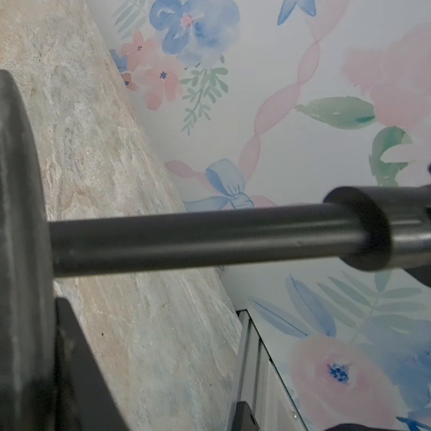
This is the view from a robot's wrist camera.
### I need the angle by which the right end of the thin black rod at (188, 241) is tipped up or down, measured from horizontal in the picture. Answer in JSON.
{"direction": "up", "degrees": 4}

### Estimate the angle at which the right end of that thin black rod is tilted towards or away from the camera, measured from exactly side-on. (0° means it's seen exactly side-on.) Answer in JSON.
{"direction": "away", "degrees": 29}

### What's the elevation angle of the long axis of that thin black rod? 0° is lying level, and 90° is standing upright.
45 deg.

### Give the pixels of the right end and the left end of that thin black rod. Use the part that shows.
(367, 229) and (51, 251)

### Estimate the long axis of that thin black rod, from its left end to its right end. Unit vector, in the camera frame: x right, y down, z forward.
[0.86, -0.12, 0.49]

